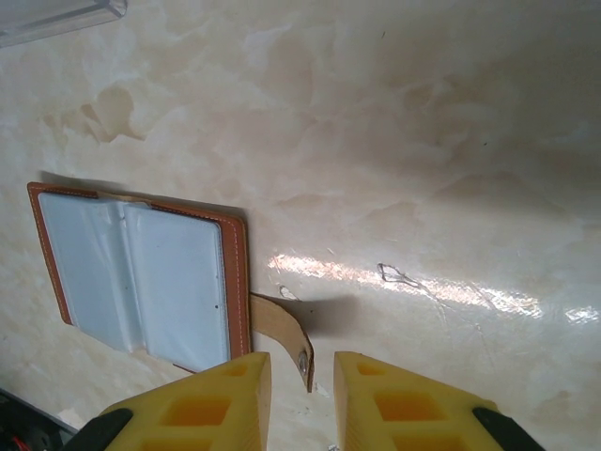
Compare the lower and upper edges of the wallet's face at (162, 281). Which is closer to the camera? the upper edge
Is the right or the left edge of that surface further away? the left edge
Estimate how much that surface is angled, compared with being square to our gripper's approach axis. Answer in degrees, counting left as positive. 22
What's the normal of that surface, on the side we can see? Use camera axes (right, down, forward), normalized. x=-0.38, y=0.31, z=-0.87
